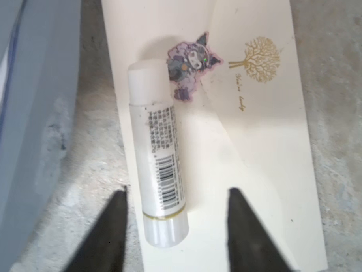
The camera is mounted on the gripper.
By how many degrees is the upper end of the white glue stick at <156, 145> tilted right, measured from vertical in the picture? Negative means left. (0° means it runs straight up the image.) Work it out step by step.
Ends: upper <146, 60>; lower <168, 247>
Result: -7
